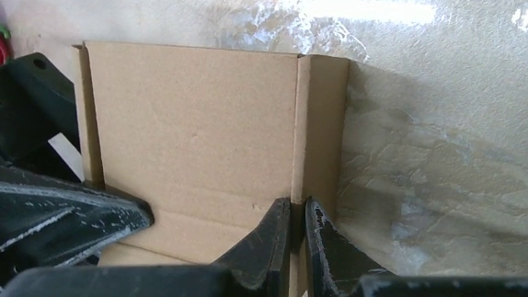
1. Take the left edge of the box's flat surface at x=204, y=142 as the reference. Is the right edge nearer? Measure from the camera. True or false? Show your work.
Normal (right, down, forward): (-0.45, 0.25, -0.86)
Result: true
